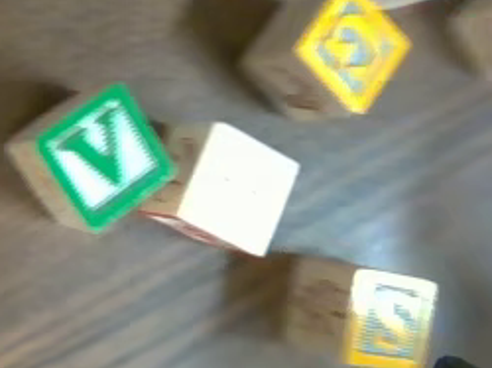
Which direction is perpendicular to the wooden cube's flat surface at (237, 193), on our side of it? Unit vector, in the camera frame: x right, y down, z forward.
x=0.58, y=0.04, z=-0.81

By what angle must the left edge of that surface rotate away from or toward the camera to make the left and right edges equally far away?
Turn it away from the camera by 35°

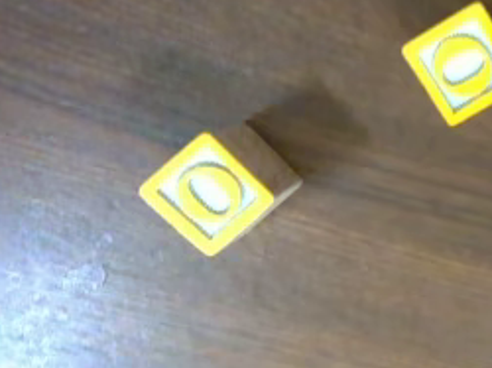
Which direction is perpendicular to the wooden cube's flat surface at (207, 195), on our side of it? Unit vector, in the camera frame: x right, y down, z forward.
x=-0.36, y=0.15, z=-0.92

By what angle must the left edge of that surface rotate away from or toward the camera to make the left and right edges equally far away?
Turn it toward the camera by 24°

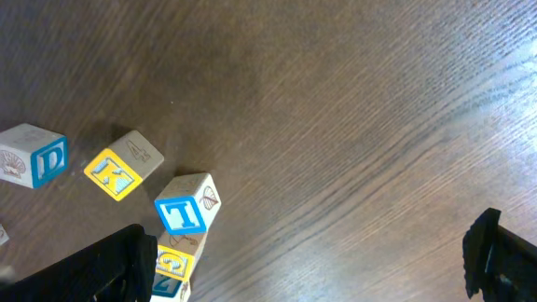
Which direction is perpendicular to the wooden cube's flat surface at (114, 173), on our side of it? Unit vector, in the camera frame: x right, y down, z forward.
x=-0.16, y=0.44, z=-0.89

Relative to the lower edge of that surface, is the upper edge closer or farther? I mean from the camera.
Closer

